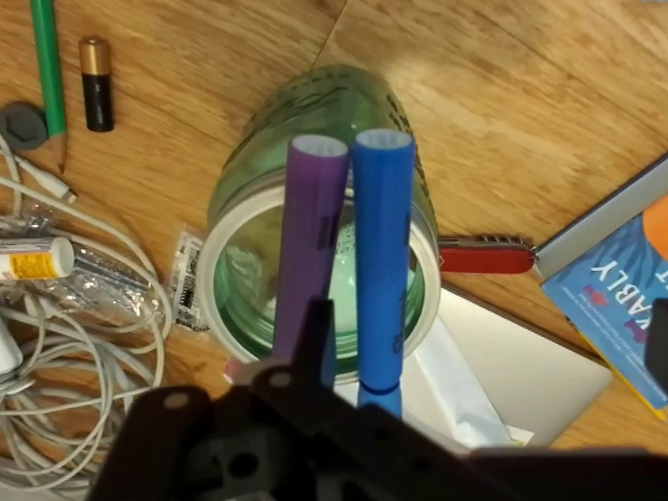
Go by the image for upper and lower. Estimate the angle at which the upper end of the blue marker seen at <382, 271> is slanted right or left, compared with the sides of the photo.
Right by 1°

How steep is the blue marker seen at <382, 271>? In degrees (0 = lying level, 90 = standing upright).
5°

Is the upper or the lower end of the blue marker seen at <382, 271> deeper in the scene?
The lower end

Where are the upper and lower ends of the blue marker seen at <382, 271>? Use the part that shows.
<384, 129> and <379, 416>

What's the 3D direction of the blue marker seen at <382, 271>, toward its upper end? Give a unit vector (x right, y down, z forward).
[-0.03, -0.86, -0.50]

